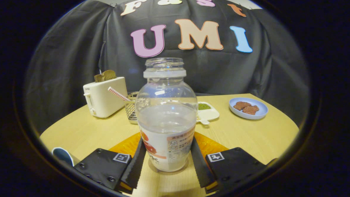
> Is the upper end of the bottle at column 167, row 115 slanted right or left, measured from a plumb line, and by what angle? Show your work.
Ends: upper column 164, row 57; lower column 171, row 171
Axis, lower to upper (right, down, forward): [-0.04, -1.00, -0.09]
Up: [-0.10, -0.91, -0.40]
Result: 7° right
